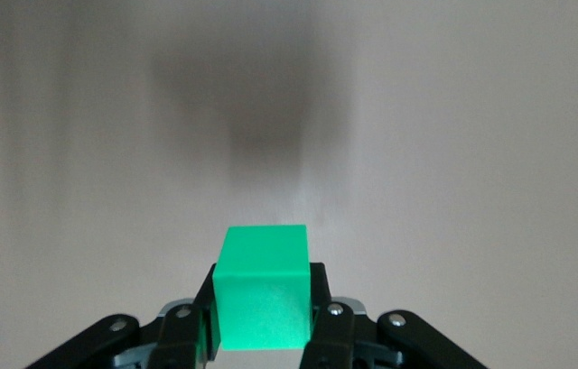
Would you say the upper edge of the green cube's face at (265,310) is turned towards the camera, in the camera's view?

yep

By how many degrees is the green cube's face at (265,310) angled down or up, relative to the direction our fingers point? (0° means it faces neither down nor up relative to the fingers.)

1 degree down

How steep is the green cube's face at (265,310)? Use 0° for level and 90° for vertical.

2 degrees

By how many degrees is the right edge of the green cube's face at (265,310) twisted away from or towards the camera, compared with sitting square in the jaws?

0 degrees

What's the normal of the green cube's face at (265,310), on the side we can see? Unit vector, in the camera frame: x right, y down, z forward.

x=0.00, y=0.22, z=-0.97

